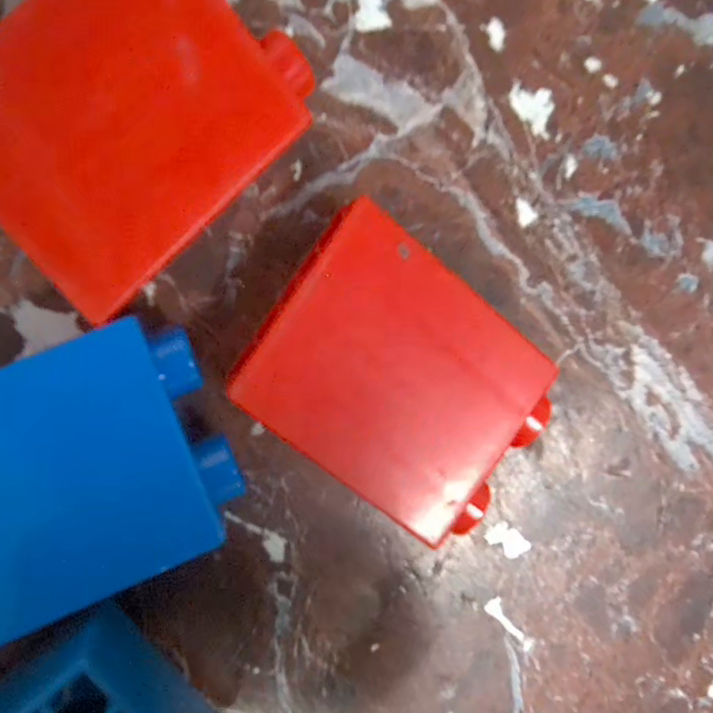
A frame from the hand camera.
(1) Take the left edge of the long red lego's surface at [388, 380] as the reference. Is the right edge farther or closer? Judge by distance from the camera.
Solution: Farther.
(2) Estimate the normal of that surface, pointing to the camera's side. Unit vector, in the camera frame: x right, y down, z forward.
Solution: [0.21, 0.10, -0.97]
